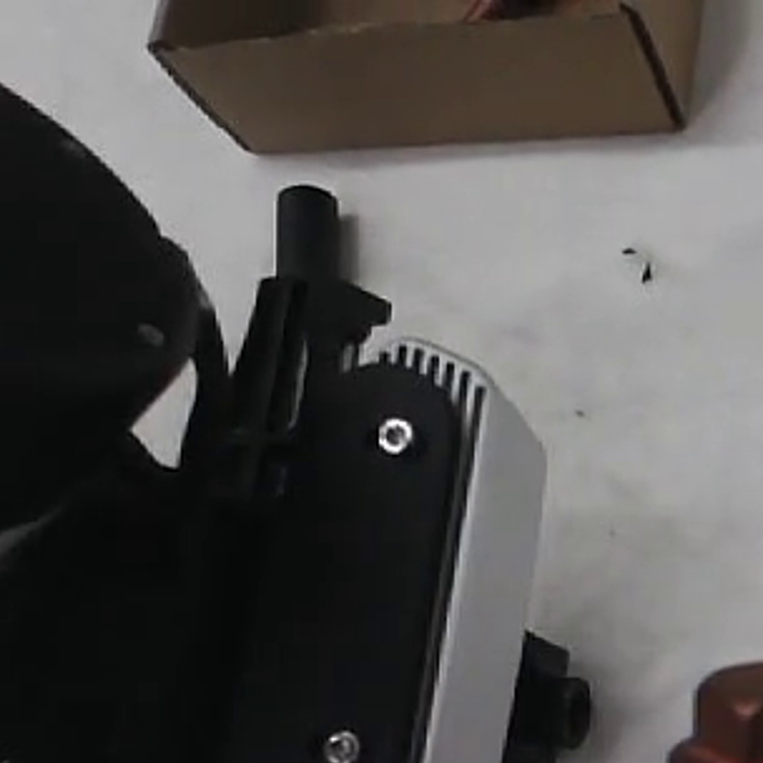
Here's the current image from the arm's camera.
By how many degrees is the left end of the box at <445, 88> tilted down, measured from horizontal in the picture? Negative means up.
1
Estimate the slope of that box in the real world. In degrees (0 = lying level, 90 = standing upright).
5°
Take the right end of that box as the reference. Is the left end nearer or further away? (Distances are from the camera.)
further away
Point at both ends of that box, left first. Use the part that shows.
<158, 91> and <705, 86>
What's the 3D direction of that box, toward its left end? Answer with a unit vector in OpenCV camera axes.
(-0.91, 0.00, 0.41)
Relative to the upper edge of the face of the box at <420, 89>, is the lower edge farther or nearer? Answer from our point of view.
farther
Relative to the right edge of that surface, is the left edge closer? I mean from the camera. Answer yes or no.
no
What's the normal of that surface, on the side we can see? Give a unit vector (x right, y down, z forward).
(-0.17, 0.91, -0.38)
